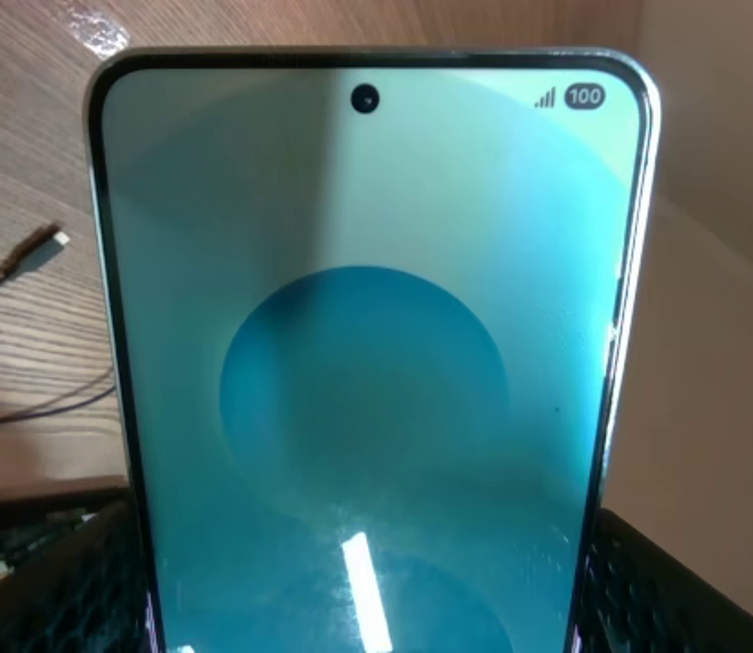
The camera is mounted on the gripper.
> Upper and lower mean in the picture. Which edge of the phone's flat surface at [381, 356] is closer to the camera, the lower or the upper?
Upper
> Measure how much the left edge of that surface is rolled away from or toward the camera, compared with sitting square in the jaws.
Away by 2 deg
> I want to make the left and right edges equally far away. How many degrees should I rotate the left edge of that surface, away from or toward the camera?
Turn it toward the camera by 1 deg
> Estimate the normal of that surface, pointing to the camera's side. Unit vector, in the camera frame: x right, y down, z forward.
(-0.02, 0.31, -0.95)
